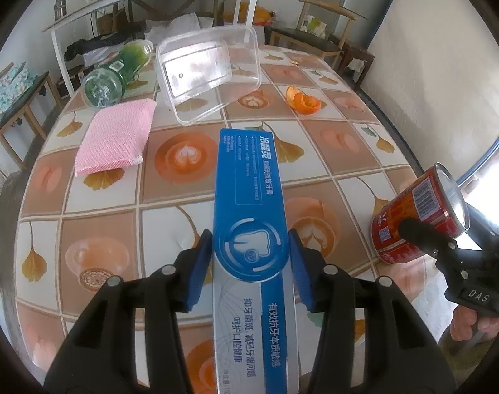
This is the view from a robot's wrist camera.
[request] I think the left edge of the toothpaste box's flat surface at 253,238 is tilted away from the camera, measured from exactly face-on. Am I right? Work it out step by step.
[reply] Normal (right, down, forward): x=0.12, y=-0.49, z=-0.87
Result: no
